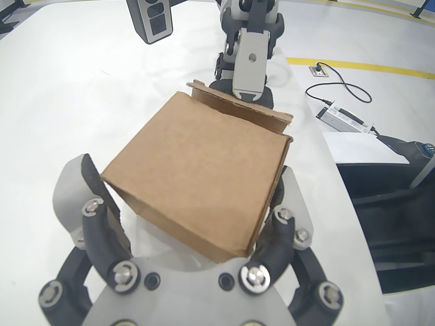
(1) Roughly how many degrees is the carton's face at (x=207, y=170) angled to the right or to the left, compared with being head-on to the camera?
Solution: right by 9°
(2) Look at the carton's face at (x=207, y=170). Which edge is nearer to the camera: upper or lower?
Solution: lower
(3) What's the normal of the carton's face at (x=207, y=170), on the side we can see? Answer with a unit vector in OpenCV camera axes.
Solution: (0.18, -0.48, -0.86)
